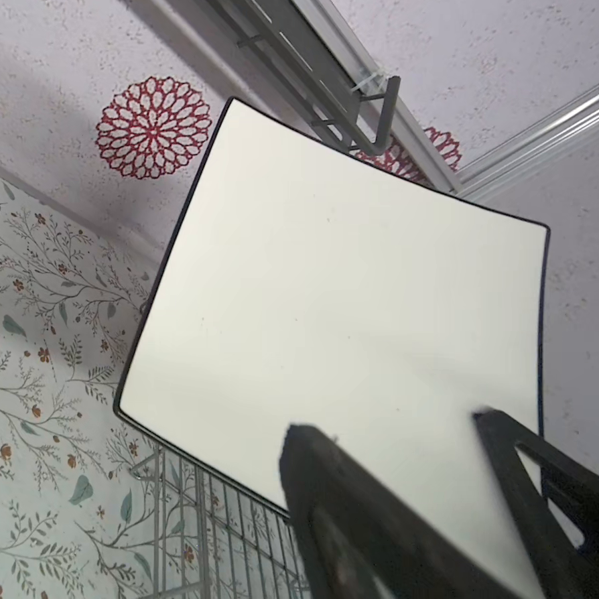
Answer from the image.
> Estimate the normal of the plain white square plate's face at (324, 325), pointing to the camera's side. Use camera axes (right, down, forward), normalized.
[0.47, -0.24, -0.85]
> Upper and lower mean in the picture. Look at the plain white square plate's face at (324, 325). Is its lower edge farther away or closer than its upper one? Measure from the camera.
Closer
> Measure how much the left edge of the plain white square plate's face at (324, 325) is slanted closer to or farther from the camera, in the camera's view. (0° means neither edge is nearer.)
Closer to the camera by 31°
